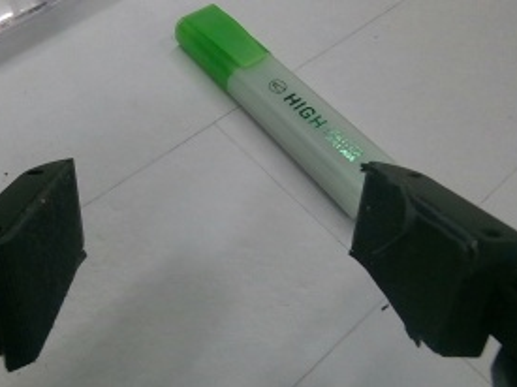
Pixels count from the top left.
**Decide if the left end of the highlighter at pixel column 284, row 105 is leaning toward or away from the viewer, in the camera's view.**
Away.

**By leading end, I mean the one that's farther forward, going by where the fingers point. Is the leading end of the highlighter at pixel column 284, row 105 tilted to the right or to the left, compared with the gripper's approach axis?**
Left.

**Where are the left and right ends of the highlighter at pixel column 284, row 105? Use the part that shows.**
column 186, row 13 and column 380, row 196

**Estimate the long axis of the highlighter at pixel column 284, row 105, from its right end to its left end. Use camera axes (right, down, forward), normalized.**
(-0.64, -0.70, 0.31)

